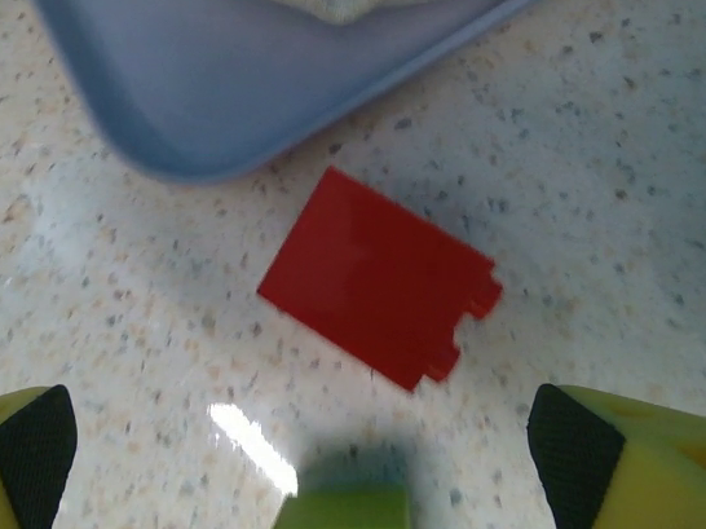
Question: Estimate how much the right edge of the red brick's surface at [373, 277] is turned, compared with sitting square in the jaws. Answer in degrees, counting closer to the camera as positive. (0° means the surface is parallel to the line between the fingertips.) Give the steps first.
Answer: Normal (right, down, forward): (-0.11, 0.09, -0.99)
Line between the fingertips: (0.99, -0.01, 0.10)
Result: 12

